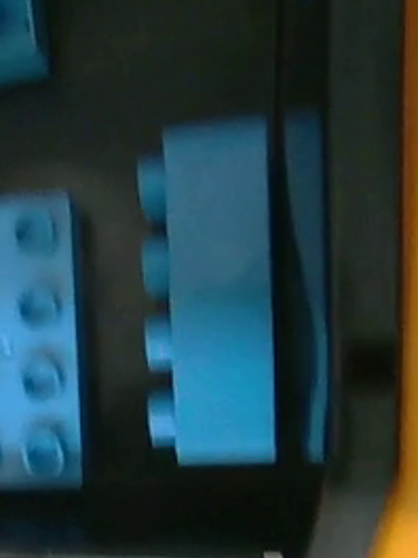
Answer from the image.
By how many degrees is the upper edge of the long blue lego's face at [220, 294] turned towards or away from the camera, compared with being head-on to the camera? 3° away
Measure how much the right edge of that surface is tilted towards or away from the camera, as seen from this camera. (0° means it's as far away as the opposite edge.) 1° towards
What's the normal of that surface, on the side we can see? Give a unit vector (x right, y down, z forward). x=-0.04, y=-0.06, z=-1.00
